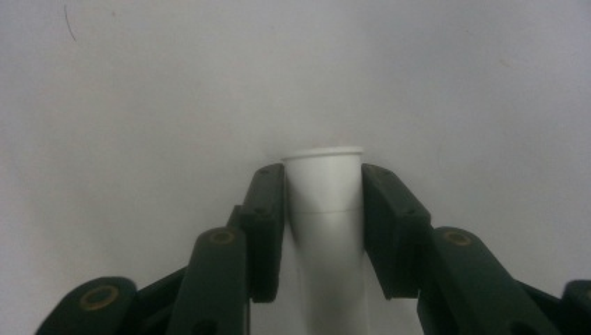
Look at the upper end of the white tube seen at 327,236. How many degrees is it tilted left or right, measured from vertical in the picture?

4° left

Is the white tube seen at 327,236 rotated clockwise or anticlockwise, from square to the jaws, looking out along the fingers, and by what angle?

4° anticlockwise

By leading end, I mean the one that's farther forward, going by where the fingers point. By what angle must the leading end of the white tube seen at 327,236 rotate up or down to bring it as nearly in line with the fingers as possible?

turn it 75° down

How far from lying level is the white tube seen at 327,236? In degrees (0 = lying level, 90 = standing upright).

5°

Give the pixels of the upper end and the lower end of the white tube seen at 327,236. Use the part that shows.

321,149 and 333,334

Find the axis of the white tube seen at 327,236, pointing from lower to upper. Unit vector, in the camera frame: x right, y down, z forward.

(-0.07, -1.00, -0.05)

